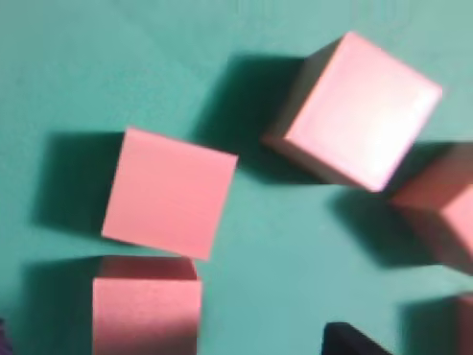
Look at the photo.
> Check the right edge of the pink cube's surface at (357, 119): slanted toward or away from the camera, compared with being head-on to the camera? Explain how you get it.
Normal (right, down, forward): x=0.16, y=0.11, z=-0.98
Result: away
